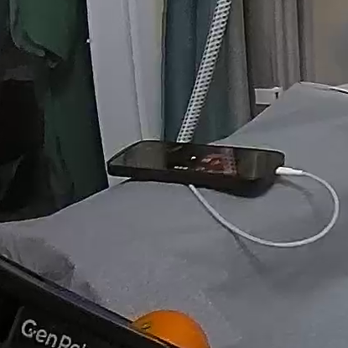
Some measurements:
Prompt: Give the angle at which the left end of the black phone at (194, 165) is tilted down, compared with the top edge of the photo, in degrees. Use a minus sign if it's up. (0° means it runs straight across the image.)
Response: -7

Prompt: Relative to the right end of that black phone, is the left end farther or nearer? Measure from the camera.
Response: Farther.

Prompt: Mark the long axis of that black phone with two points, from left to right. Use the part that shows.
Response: (108, 156) and (281, 176)

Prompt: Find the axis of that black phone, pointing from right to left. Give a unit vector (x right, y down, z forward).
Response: [-0.88, -0.12, 0.46]

